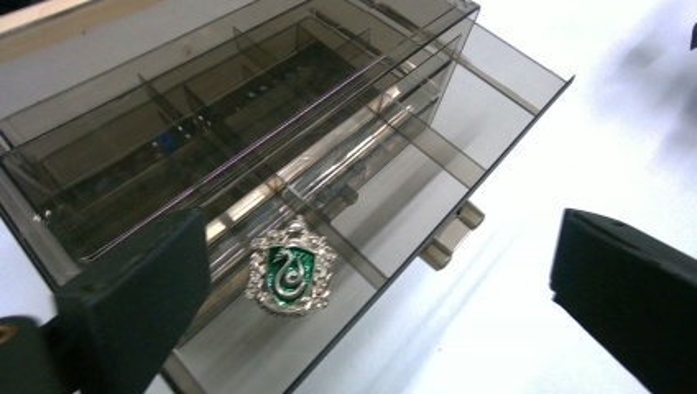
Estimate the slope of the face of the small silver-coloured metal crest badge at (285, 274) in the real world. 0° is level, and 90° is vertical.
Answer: 22 degrees
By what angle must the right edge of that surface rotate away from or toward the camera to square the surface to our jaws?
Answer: turn it away from the camera by 1 degree
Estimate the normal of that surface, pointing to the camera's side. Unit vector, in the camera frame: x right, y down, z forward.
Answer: [-0.02, -0.12, -0.99]
